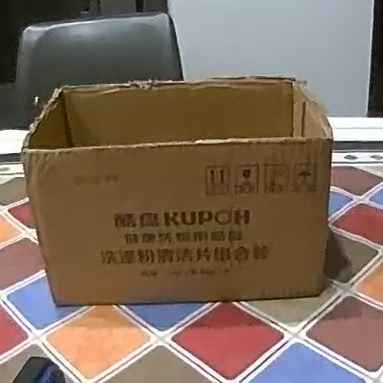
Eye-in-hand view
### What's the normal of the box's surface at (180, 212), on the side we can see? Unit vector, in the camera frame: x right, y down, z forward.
x=-0.01, y=0.50, z=-0.86

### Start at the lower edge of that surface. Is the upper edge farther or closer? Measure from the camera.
closer

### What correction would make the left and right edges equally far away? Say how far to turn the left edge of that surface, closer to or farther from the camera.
turn it 2° closer to the camera

